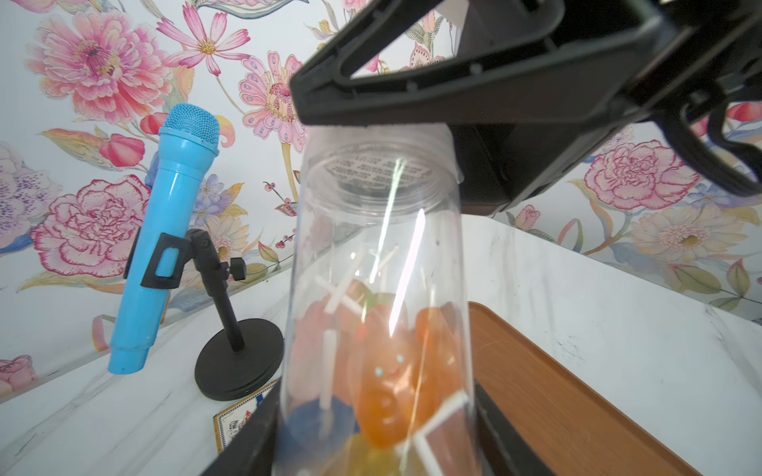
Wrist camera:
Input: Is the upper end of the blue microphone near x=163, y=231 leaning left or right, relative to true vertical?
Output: Right.
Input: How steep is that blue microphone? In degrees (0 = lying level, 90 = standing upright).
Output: 52°.
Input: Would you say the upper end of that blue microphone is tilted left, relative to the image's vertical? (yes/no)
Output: No.
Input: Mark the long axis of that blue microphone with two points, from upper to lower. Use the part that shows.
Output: x=198, y=107 and x=124, y=374
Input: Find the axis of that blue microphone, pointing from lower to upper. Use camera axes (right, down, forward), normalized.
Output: x=0.22, y=-0.97, z=0.07
